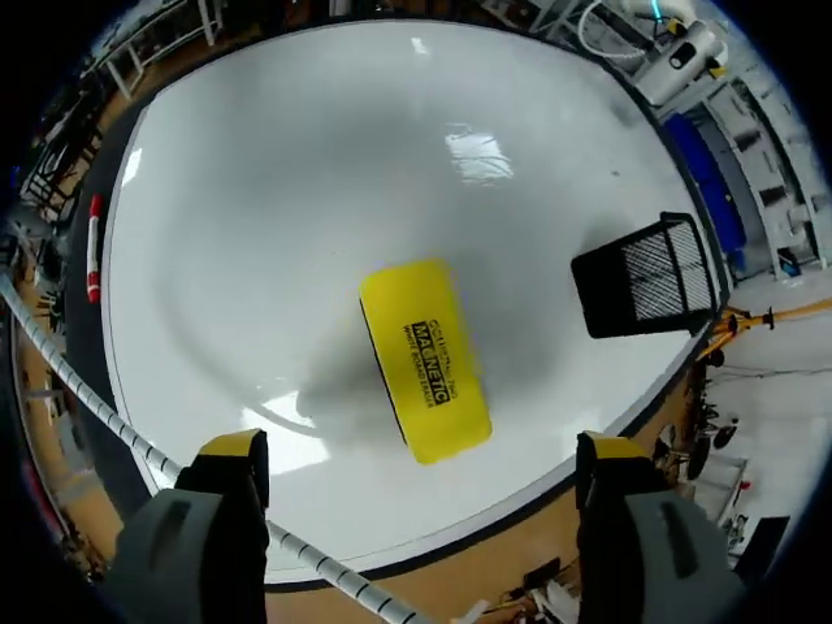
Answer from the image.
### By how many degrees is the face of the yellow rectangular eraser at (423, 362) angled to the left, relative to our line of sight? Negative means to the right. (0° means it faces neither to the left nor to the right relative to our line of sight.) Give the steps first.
Normal (right, down, forward): (0.18, -0.15, -0.97)
Result: -12

